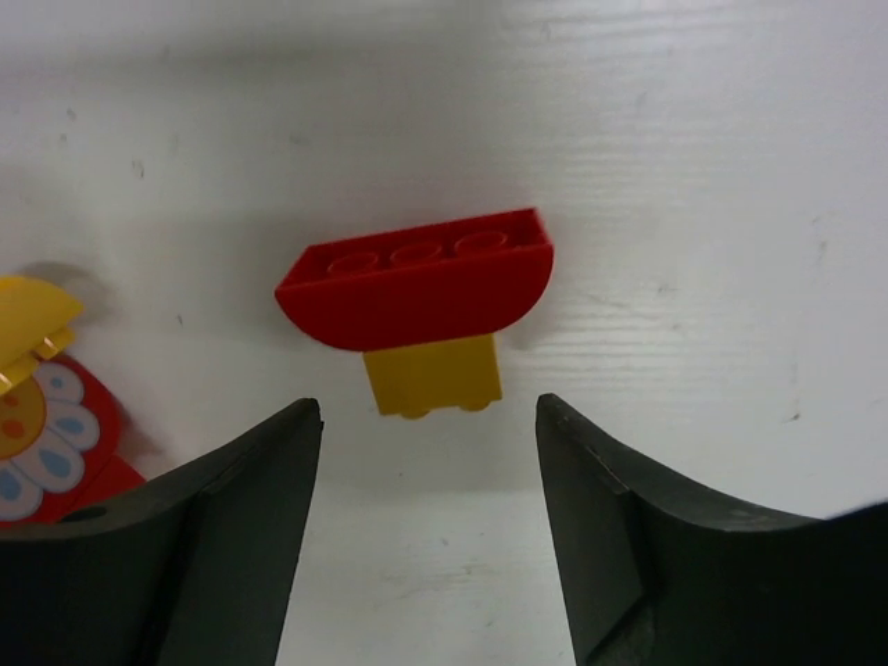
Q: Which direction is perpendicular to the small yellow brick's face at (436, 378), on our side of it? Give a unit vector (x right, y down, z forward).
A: [0.00, 0.49, -0.87]
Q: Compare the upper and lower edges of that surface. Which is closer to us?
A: upper
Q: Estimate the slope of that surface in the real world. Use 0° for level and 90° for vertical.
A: 1 degree
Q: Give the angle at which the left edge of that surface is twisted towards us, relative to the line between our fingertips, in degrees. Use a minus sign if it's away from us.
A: 0
